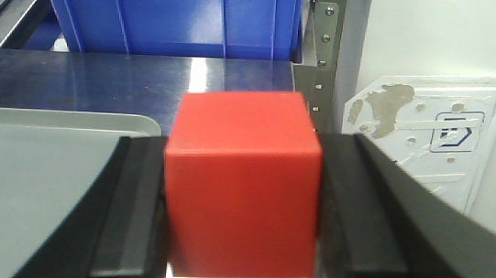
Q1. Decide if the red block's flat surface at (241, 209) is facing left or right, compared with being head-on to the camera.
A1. right

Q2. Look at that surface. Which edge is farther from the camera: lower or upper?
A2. lower

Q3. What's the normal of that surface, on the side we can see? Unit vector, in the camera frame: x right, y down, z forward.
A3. x=0.14, y=0.54, z=-0.83

